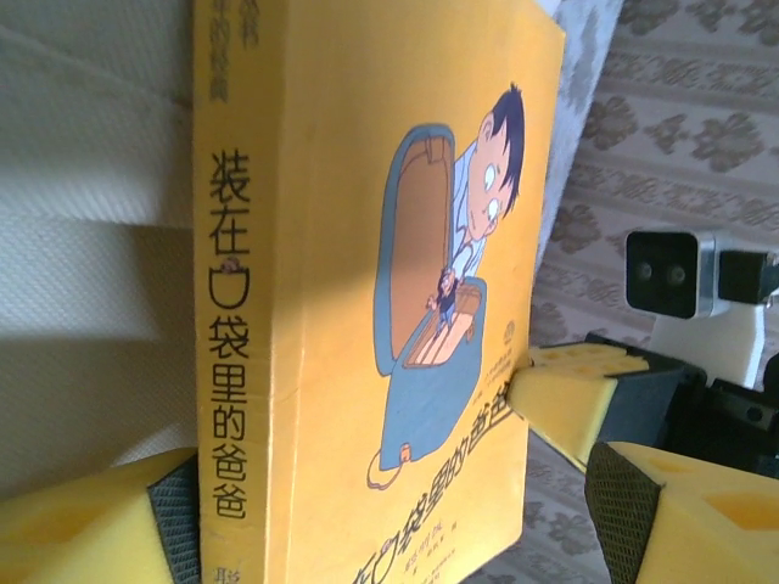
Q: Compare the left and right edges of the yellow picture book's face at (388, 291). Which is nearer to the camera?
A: The left edge
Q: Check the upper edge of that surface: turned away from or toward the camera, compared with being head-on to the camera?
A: Toward the camera
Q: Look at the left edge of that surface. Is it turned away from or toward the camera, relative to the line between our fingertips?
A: Toward the camera
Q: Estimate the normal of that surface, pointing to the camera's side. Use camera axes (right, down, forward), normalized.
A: (0.84, 0.20, -0.51)
